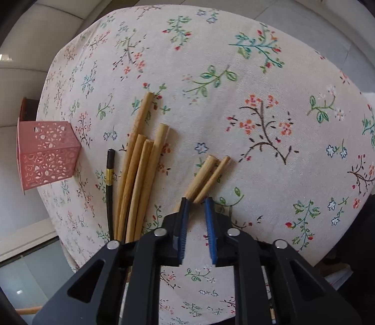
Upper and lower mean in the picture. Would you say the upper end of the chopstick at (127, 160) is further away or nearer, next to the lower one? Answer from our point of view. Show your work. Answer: Ends: upper (149, 92); lower (115, 230)
Axis, lower to upper (right, down, forward): [0.36, -0.90, -0.26]
Result: nearer
